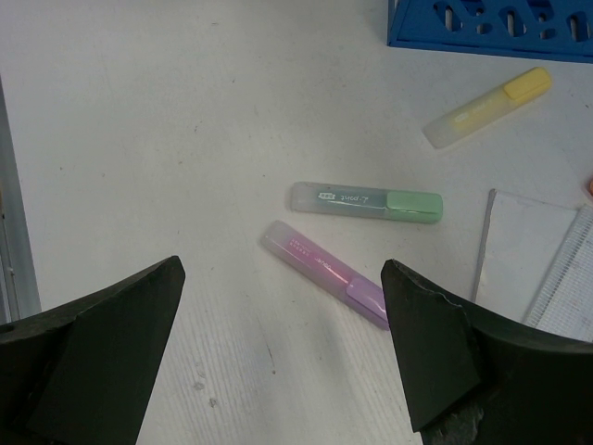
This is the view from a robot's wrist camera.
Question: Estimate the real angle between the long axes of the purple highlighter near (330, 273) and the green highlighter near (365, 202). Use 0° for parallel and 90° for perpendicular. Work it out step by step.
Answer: Ends: right (395, 319); left (268, 228)
Axis, left to right (right, down, forward): x=0.80, y=0.56, z=-0.22
Other ends: right (443, 210); left (291, 195)
Other axis, left to right: x=0.99, y=0.10, z=-0.08
Result: 29 degrees

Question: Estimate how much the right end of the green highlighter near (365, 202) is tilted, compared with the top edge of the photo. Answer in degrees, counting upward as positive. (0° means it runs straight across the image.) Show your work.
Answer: Ends: right (443, 210); left (291, 195)
Result: -6

